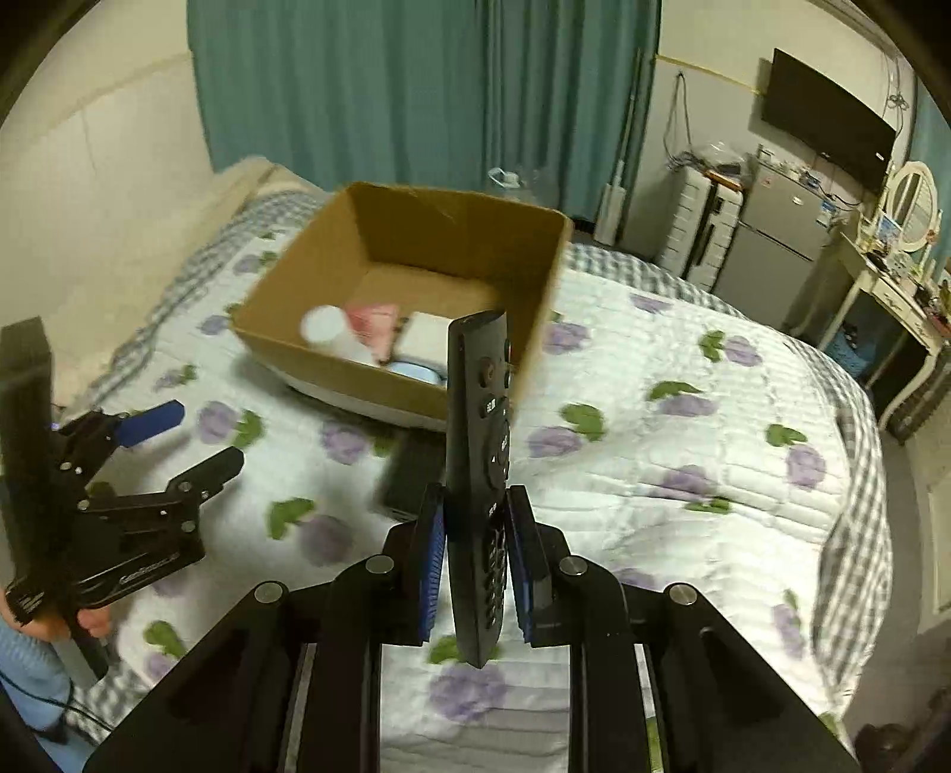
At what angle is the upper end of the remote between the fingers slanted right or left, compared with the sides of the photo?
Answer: 0 degrees
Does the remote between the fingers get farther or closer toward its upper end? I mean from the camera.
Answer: Closer
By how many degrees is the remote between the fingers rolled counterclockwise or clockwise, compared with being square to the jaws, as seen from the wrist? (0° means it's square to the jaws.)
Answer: 0 degrees
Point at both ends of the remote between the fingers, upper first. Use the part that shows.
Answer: column 478, row 311 and column 477, row 667
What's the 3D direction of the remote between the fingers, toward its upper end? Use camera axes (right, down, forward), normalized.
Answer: x=0.00, y=-1.00, z=-0.10
